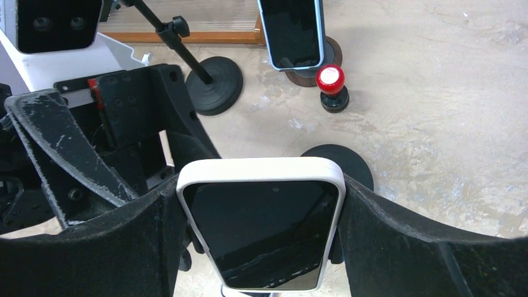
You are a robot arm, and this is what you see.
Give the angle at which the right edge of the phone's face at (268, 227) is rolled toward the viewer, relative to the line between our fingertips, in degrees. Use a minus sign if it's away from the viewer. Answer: 0
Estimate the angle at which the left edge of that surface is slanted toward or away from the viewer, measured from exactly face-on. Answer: 0°
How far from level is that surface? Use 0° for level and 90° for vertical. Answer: 60°
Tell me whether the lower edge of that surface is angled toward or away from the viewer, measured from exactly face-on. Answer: Away
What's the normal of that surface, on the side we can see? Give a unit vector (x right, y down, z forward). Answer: (-0.01, 0.65, -0.76)
